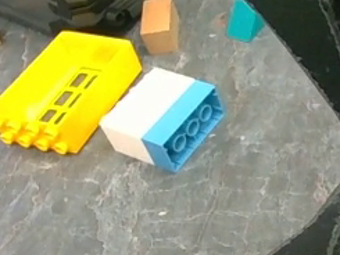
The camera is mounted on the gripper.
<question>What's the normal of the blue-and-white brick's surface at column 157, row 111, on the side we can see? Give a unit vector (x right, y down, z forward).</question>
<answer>[-0.31, -0.65, -0.69]</answer>
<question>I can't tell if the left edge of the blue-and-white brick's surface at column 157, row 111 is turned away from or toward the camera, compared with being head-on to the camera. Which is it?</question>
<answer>Away from the camera</answer>
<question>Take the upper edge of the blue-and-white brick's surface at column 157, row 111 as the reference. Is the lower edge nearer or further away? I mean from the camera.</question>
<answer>Nearer</answer>
